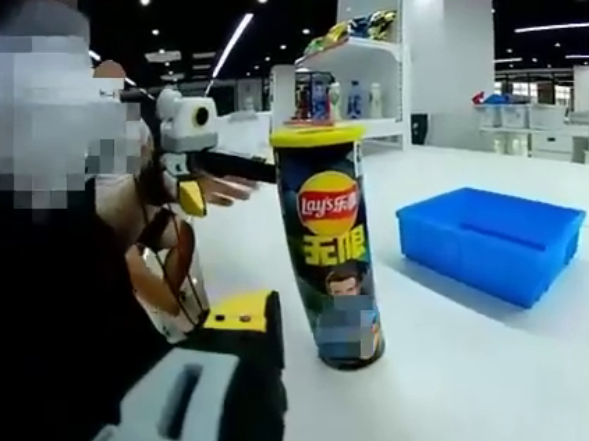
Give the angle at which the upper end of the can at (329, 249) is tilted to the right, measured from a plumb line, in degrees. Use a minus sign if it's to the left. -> 0
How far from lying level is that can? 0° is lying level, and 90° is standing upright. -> 88 degrees
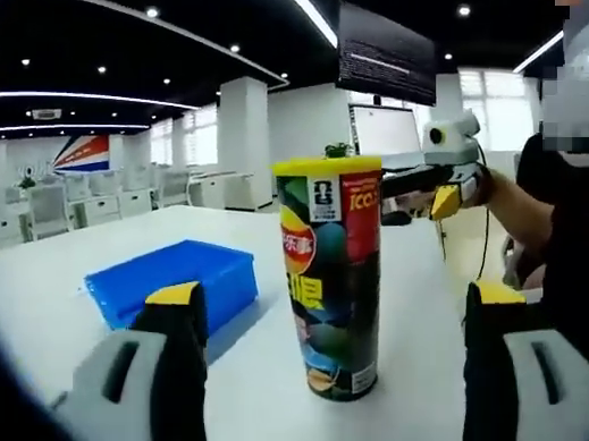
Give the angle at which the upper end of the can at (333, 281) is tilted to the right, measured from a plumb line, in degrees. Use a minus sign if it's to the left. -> 0
